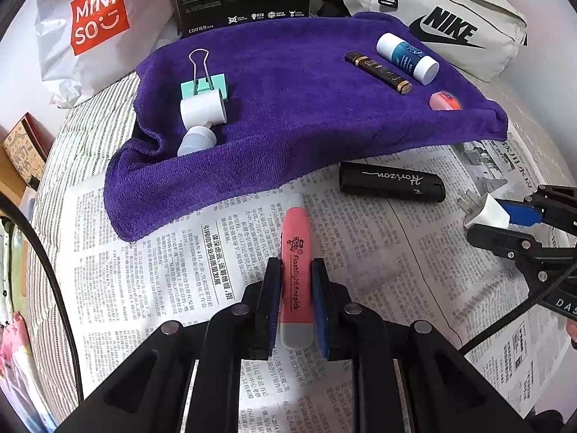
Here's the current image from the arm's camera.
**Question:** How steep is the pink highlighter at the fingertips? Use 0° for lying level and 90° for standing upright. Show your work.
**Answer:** Ends: upper (x=294, y=193); lower (x=298, y=349)
Axis, lower to upper (right, down, forward): (-0.01, -0.92, 0.39)
Up: (-0.01, -0.43, -0.90)
Result: 3 deg

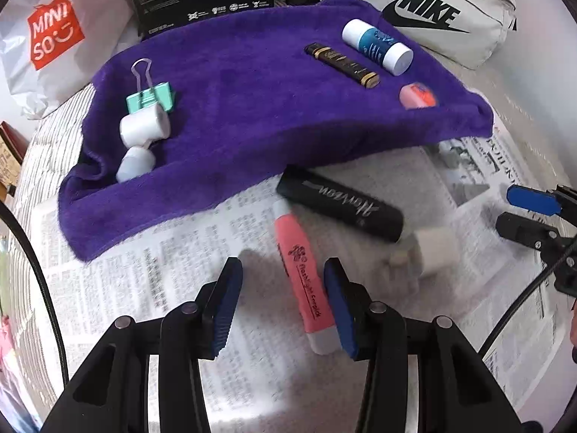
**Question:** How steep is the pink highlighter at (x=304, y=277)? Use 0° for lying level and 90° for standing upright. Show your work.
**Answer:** Ends: upper (x=279, y=200); lower (x=328, y=354)
Axis, lower to upper (right, down, forward): (-0.28, -0.86, 0.42)
Up: (0.02, -0.38, -0.92)
Result: 4 deg

